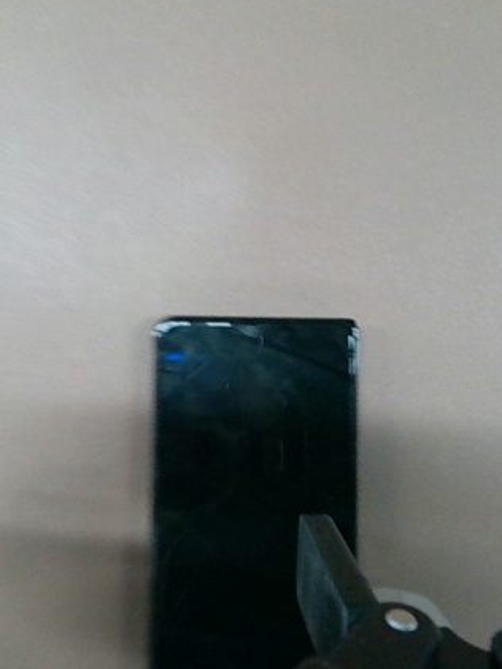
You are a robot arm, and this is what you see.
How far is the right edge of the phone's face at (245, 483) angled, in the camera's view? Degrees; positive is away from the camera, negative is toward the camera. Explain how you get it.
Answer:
Normal (right, down, forward): (0.10, 0.01, -0.99)
Result: 5
